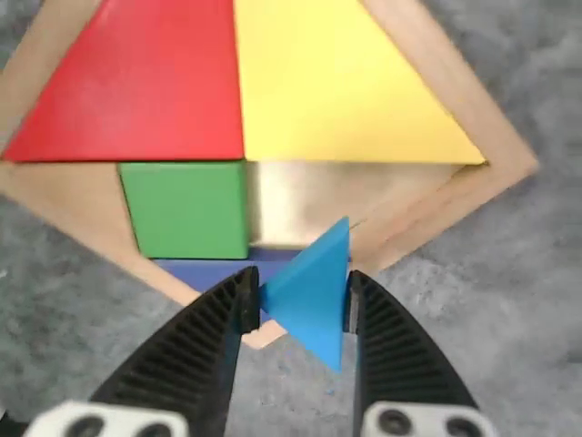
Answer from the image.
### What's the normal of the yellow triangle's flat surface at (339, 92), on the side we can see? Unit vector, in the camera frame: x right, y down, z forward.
[-0.03, 0.53, -0.85]

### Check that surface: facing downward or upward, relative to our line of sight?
Downward.

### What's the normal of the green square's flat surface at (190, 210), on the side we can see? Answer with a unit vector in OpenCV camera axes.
[-0.01, 0.54, -0.84]

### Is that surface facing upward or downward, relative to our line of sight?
Downward.

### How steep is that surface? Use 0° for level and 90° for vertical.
1 deg.

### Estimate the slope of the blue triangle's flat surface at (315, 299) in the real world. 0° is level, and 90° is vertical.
14 deg.

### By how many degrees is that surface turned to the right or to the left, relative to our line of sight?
To the left by 8 deg.

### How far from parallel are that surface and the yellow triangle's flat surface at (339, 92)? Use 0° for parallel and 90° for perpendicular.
12 deg.

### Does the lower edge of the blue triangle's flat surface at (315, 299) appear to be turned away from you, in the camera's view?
Yep.

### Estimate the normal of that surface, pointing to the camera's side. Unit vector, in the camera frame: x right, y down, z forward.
[-0.16, 0.38, -0.91]

